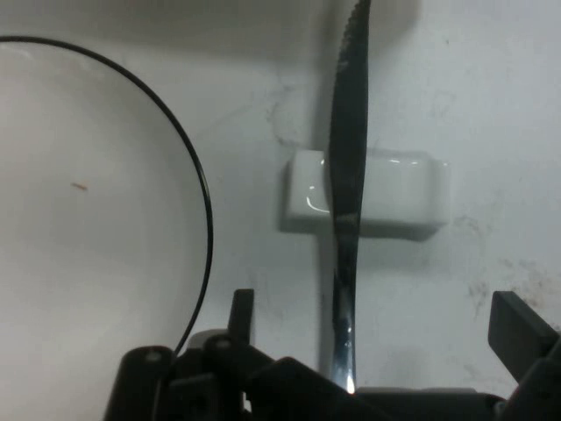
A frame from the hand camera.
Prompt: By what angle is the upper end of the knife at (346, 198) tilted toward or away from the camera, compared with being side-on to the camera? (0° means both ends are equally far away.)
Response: Away by 5°

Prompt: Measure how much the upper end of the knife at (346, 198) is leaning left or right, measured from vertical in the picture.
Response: Right by 1°

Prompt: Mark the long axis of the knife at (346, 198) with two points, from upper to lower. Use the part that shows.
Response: (352, 0) and (342, 391)

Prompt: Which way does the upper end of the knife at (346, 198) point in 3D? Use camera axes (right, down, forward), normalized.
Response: (0.03, -1.00, 0.04)

